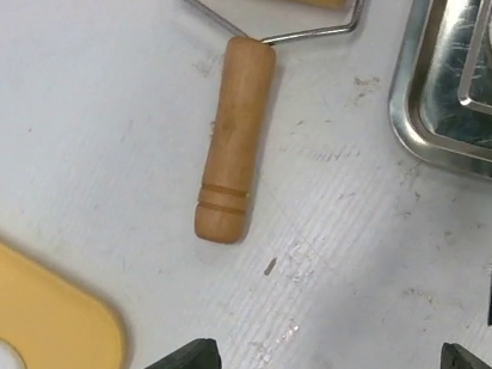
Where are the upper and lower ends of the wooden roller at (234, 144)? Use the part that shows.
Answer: (254, 39) and (216, 242)
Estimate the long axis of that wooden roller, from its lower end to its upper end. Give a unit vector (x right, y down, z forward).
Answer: (0.20, -0.98, 0.05)
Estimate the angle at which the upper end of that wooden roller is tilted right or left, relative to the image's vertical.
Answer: 10 degrees right.
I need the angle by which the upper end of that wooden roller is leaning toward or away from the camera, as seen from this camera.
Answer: 7 degrees away.
